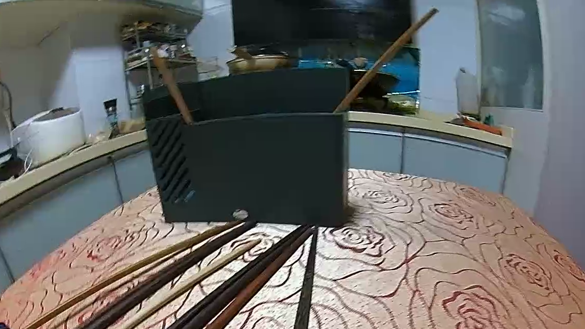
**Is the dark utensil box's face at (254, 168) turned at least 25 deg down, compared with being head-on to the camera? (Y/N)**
N

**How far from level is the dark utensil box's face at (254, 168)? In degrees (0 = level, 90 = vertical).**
88 deg

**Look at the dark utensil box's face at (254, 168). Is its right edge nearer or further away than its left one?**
nearer

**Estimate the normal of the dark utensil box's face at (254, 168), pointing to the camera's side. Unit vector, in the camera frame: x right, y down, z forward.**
x=-0.25, y=0.22, z=-0.94

